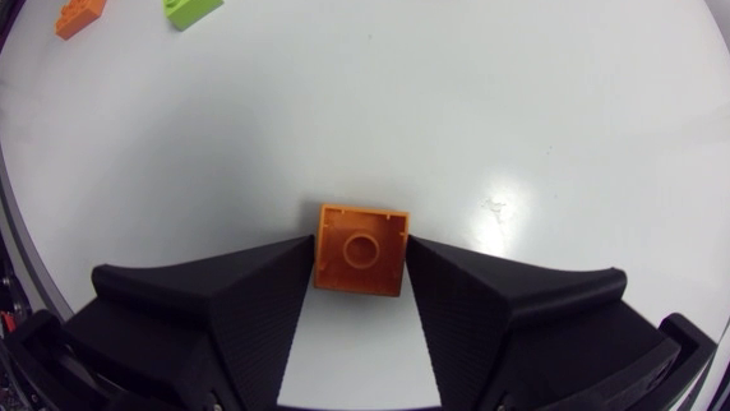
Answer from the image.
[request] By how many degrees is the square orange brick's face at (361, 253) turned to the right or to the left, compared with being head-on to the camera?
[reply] left by 3 deg
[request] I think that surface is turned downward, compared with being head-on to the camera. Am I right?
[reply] yes
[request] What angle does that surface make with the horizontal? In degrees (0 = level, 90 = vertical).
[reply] 3 deg
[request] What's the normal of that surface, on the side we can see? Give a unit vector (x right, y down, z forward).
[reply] (-0.03, 0.08, -1.00)
